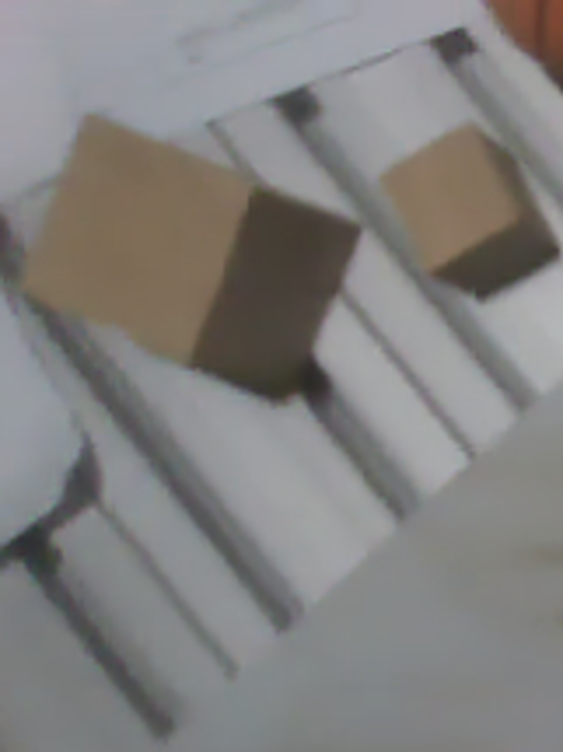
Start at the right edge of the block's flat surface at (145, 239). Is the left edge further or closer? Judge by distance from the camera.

further

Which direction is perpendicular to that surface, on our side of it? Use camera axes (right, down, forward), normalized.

(-0.51, -0.15, -0.85)

